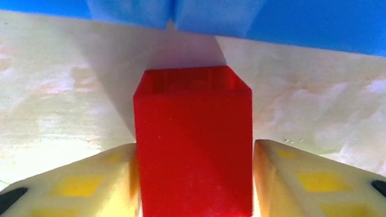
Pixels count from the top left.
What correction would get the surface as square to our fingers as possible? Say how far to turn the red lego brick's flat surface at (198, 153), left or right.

Turn it 4 degrees left

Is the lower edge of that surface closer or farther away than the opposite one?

Farther away

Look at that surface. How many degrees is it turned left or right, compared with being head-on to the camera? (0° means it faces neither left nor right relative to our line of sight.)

4 degrees right

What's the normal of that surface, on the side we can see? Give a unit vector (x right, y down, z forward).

(0.05, 0.29, -0.96)

